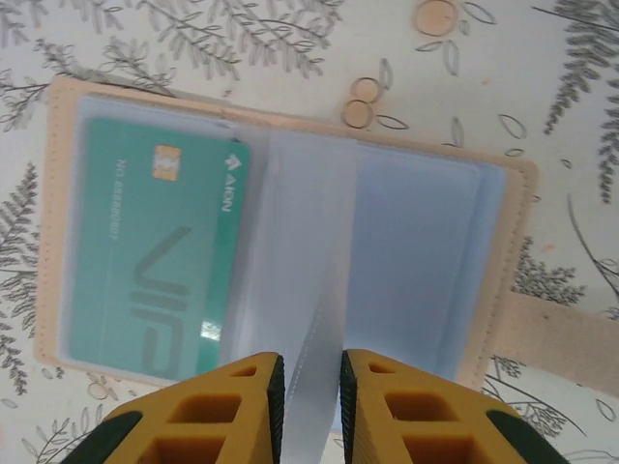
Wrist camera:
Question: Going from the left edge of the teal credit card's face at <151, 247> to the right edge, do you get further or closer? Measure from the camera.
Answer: Closer.

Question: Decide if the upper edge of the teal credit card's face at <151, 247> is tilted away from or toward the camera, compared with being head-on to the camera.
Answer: Toward.

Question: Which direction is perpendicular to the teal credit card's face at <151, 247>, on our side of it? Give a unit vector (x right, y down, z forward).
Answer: [-0.17, 0.15, -0.97]

